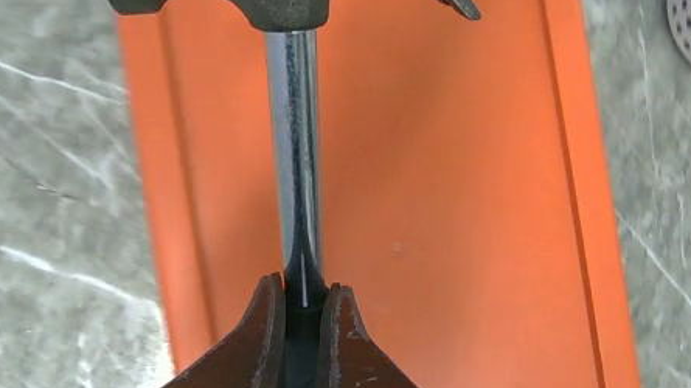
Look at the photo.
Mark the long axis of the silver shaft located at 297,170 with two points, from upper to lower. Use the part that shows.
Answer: 287,31 and 306,304
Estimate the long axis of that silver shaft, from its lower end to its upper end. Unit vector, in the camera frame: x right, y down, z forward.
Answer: x=-0.03, y=-0.91, z=-0.42
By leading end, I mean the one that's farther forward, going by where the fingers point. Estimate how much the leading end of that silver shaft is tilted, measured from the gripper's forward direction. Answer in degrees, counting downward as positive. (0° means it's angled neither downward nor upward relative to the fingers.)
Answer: -67
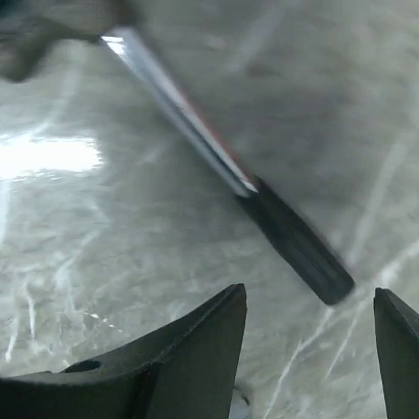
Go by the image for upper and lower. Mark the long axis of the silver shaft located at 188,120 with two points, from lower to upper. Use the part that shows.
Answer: 249,197 and 114,27
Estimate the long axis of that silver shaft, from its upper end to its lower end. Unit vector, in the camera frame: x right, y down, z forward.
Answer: x=0.59, y=0.67, z=0.46
